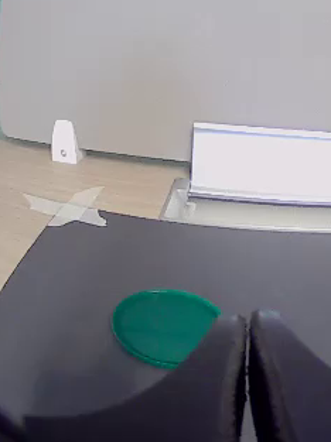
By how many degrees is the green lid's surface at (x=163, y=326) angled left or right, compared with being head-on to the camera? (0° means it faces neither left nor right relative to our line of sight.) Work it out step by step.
Normal (right, down, forward): [0.00, -0.84, -0.55]
Result: left by 3 deg
